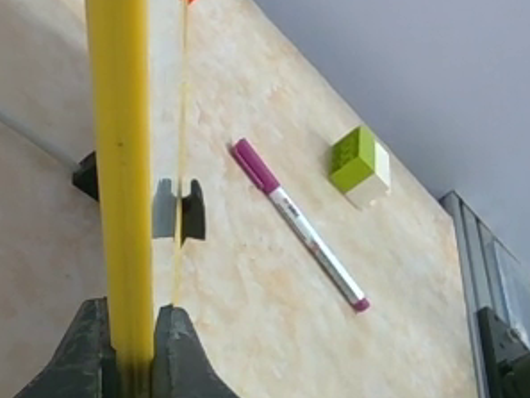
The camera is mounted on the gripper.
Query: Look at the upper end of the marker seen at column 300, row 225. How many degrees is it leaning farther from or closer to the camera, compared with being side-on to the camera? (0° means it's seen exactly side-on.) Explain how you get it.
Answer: Ends: upper column 235, row 143; lower column 366, row 310
Axis, lower to upper (right, down, forward): (-0.61, -0.79, -0.02)
Result: closer by 4 degrees
